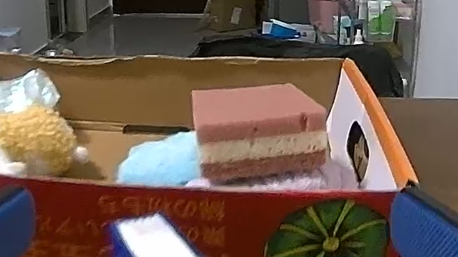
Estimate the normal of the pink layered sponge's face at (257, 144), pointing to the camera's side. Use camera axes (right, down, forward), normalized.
(0.09, 0.19, -0.98)
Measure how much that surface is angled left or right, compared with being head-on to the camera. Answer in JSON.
{"direction": "right", "degrees": 9}
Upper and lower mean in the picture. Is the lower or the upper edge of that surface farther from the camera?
the lower edge
